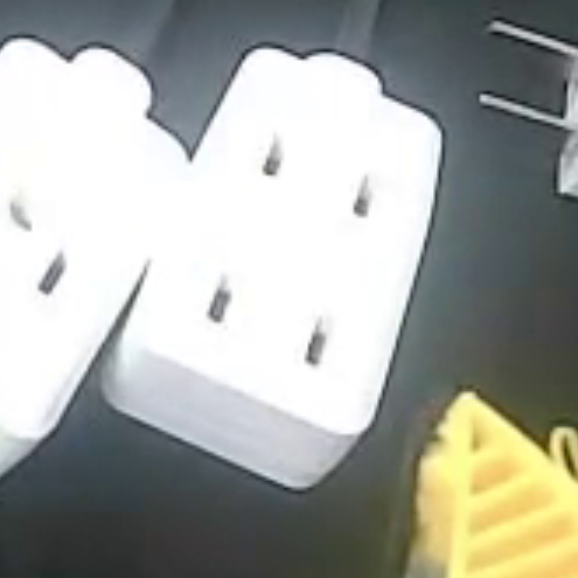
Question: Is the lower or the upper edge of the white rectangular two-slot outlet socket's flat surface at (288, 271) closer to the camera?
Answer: the lower edge

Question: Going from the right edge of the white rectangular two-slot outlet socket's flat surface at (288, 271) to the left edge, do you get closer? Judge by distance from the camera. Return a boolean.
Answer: true

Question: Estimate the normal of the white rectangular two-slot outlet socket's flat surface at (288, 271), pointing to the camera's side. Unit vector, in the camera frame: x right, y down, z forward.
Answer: (0.32, -0.42, -0.85)

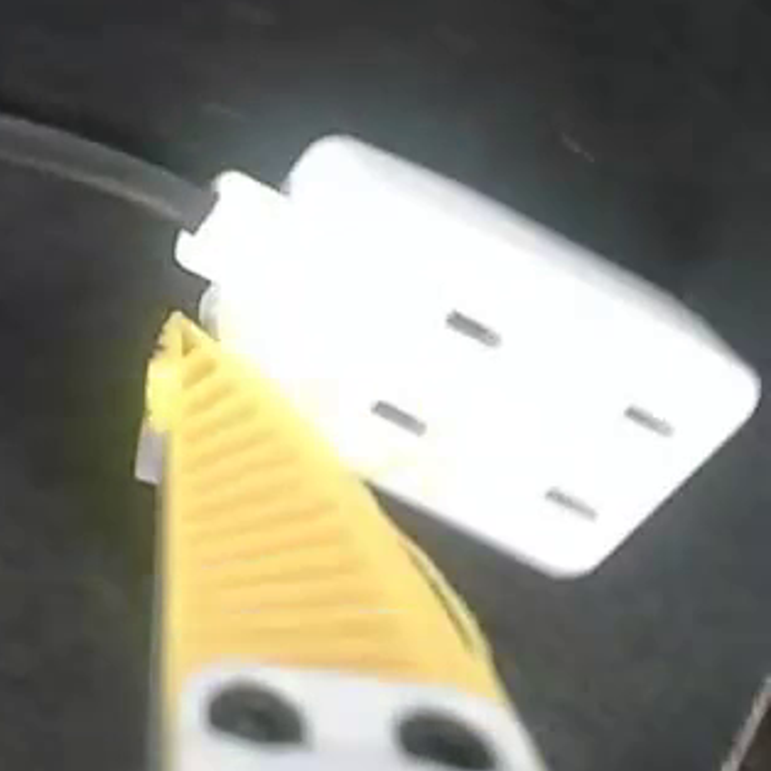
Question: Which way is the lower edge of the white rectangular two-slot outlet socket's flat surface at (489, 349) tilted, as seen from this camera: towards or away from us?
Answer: away from us

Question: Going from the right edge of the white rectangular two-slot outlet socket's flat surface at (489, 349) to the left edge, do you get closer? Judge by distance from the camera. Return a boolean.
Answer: true

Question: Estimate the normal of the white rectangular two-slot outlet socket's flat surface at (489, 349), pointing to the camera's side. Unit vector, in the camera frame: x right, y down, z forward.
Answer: (0.28, 0.53, -0.80)

